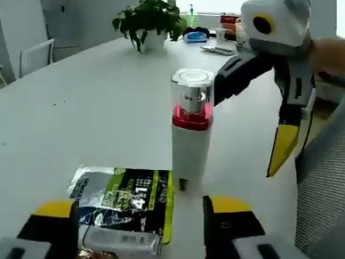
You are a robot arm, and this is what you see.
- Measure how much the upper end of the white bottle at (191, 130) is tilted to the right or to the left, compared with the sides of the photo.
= to the right by 3°
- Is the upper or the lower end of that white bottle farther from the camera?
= the lower end
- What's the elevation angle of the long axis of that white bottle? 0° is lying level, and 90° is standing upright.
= 86°
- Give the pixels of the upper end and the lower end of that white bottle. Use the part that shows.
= (192, 69) and (187, 191)
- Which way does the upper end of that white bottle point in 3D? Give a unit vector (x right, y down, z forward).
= x=-0.02, y=-0.84, z=-0.54
